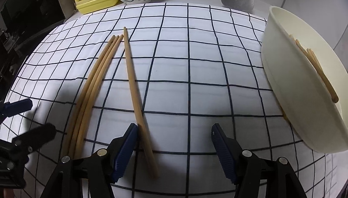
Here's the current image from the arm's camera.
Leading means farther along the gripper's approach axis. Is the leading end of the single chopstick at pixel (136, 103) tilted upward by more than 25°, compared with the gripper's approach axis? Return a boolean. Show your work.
Ends: upper (125, 27); lower (157, 178)
Axis, lower to upper (right, down, forward): (-0.32, -0.83, 0.45)
Fingers: (0.00, -0.28, 0.96)
Result: true
